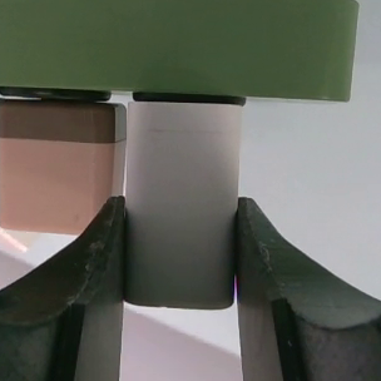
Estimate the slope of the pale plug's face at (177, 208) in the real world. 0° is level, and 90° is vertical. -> 54 degrees.
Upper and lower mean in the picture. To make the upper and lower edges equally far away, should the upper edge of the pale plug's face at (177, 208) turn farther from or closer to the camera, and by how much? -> Turn it 10 degrees farther from the camera.
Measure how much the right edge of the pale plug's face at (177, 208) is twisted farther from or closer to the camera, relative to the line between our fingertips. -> 2 degrees closer.
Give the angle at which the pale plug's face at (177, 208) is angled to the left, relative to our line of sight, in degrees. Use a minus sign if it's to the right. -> 3
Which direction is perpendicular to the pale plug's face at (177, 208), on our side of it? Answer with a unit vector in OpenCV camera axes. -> [-0.03, 0.14, -0.99]
